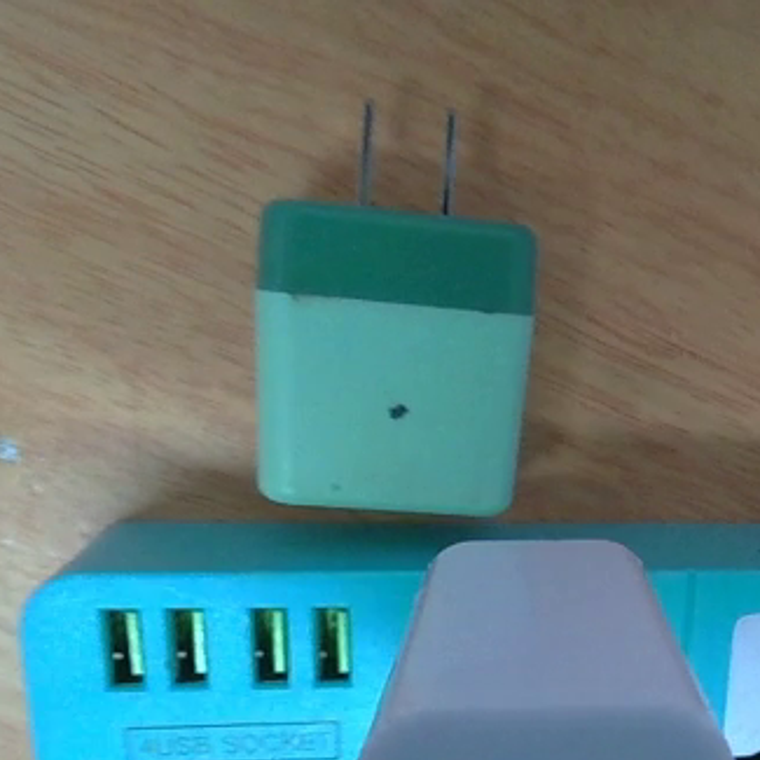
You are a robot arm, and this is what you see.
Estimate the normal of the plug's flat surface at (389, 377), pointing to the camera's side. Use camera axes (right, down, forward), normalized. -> [-0.05, 0.12, -0.99]
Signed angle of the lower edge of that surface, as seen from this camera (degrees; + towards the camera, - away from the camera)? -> -7
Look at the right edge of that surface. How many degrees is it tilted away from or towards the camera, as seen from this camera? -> Towards by 2 degrees
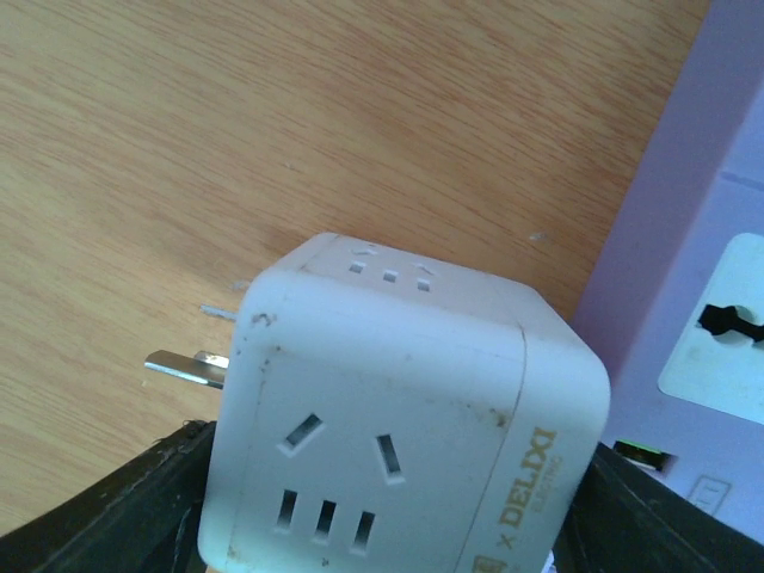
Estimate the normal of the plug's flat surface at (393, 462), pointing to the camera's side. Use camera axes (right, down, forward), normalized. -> [-0.07, 0.18, -0.98]
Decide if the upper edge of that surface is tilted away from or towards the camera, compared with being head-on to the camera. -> Towards
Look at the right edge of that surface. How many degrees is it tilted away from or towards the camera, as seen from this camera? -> Towards by 3 degrees
